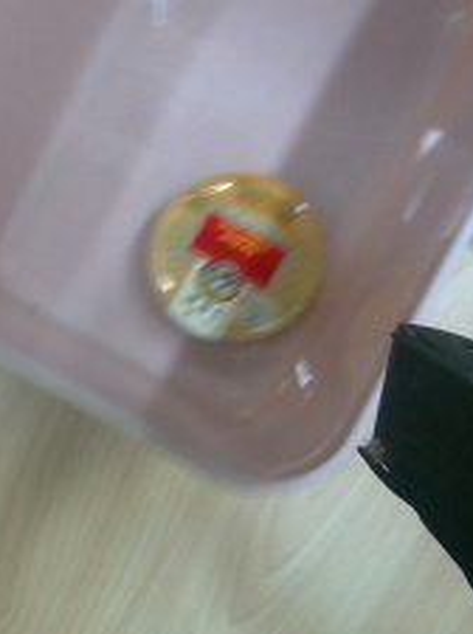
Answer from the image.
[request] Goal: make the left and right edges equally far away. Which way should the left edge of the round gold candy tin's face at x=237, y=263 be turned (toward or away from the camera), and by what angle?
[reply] Turn it away from the camera by 5 degrees
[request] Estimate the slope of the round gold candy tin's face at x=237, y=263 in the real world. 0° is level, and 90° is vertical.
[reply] 2 degrees
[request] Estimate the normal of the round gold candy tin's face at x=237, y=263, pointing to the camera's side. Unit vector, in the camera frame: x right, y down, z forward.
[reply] [0.09, -0.04, -0.99]
